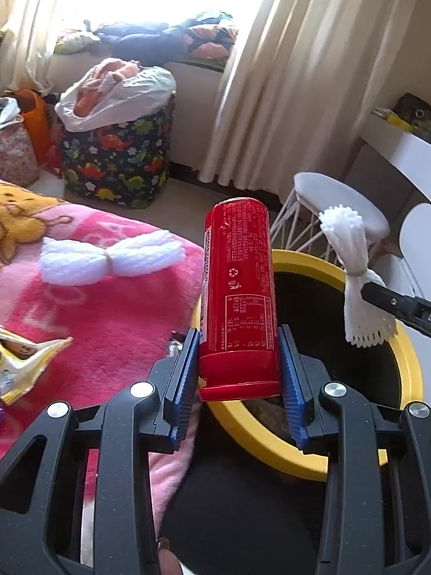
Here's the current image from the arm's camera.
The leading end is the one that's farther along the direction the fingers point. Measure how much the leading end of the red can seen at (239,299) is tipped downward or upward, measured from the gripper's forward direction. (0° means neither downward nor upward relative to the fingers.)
53° upward

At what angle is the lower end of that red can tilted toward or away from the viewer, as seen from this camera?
18° toward the viewer

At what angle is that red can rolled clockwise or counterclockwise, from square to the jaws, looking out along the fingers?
0°

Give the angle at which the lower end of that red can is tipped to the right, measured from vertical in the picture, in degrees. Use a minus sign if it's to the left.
0

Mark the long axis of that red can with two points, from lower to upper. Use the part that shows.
(239,401) and (238,198)

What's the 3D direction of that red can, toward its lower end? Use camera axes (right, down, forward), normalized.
[-0.02, 0.95, -0.31]

